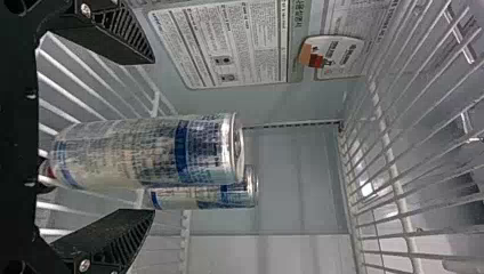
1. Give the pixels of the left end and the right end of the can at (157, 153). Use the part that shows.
(49, 160) and (243, 147)
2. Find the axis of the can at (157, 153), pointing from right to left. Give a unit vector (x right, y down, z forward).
x=-0.99, y=0.07, z=0.14
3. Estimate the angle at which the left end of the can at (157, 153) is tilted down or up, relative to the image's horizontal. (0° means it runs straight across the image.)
4° down
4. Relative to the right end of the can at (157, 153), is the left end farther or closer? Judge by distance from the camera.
Farther
